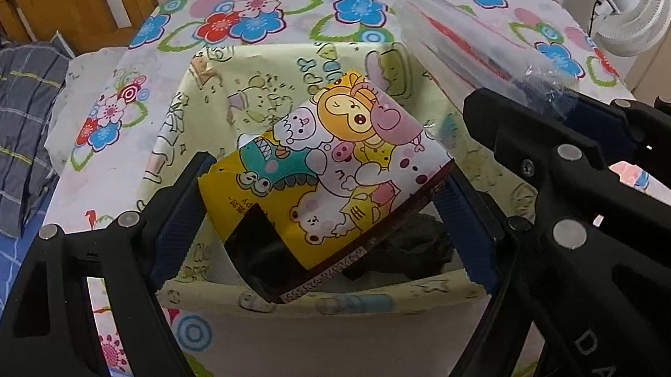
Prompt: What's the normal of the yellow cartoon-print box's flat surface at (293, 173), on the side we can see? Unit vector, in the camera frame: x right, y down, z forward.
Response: (0.00, -0.18, -0.98)

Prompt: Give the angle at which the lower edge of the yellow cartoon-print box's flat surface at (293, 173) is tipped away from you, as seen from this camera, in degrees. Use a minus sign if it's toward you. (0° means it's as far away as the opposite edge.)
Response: -13

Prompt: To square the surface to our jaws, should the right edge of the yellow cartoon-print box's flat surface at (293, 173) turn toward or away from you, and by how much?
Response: Turn it away from me by 3 degrees

